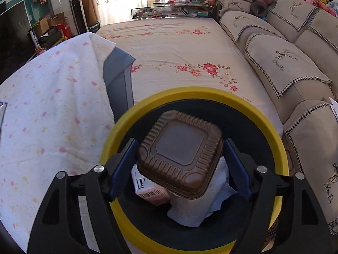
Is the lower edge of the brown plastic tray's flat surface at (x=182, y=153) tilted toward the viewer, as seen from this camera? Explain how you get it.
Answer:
Normal (right, down, forward): [-0.07, -0.54, -0.84]
Result: Yes
